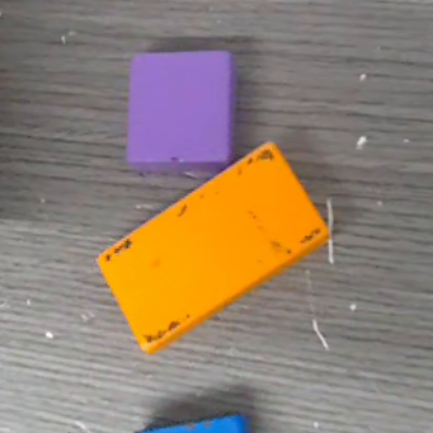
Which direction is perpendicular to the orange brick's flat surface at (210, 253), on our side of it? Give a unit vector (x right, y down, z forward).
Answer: [-0.13, -0.15, -0.98]
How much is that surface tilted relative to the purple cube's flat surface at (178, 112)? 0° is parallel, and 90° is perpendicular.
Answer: 1 deg
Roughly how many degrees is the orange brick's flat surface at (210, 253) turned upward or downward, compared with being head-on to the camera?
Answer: 7 deg up
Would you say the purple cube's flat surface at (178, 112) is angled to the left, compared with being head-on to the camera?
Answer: yes
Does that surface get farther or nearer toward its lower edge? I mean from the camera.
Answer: nearer
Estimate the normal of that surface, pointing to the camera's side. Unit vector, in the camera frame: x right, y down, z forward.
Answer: [-0.14, -0.15, -0.98]
